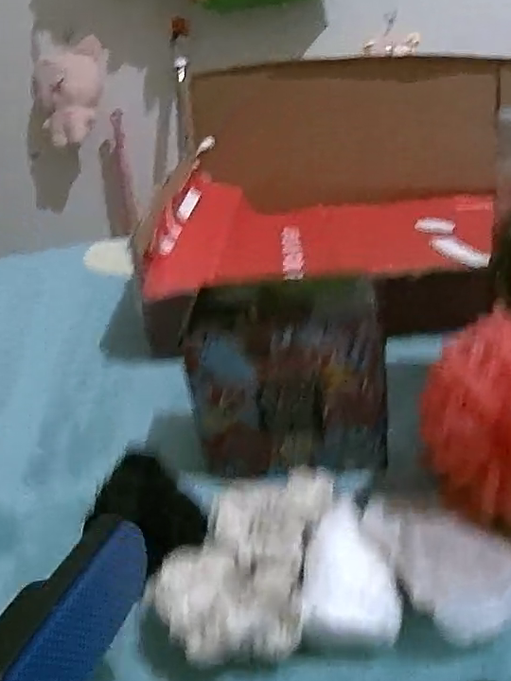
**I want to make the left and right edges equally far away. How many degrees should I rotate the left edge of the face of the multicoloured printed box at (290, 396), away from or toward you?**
0 degrees

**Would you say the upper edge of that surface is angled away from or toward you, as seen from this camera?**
Toward me

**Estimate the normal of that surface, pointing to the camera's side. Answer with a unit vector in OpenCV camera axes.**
(-0.06, 0.49, -0.87)

